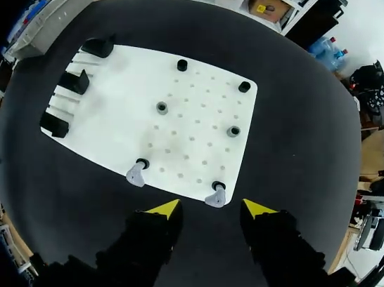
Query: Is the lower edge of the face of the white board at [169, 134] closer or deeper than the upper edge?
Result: Closer
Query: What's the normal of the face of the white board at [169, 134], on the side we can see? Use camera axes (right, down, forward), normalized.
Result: [0.07, -0.12, -0.99]
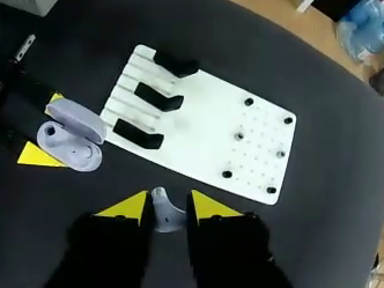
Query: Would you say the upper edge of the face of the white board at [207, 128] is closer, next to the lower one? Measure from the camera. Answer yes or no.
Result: No
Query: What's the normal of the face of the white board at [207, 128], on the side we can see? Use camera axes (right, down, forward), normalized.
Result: [0.24, -0.14, -0.96]
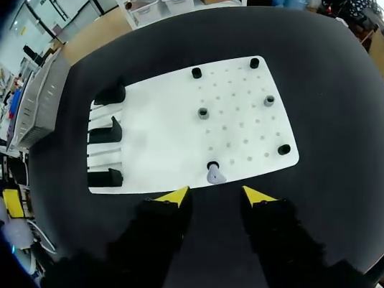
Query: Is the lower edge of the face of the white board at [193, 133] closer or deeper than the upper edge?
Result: Closer
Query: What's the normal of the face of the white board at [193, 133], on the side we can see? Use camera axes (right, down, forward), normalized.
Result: [-0.22, -0.18, -0.96]
